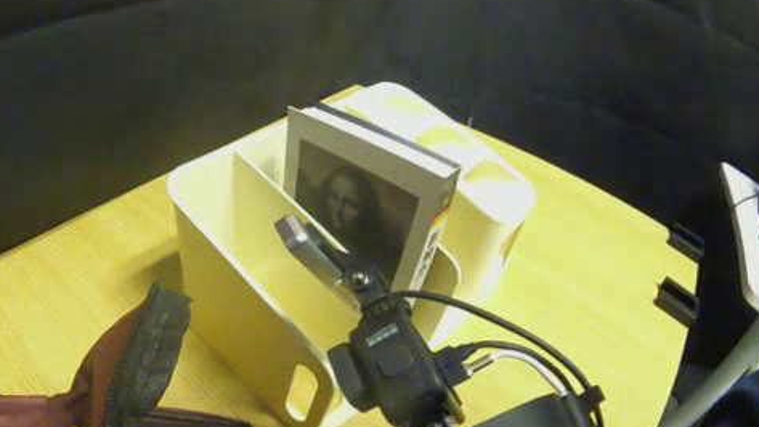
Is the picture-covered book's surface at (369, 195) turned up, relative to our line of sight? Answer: no
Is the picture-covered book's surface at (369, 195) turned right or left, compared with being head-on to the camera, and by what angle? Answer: left by 40°
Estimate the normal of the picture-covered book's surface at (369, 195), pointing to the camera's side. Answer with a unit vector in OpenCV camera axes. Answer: (-0.61, 0.32, -0.73)
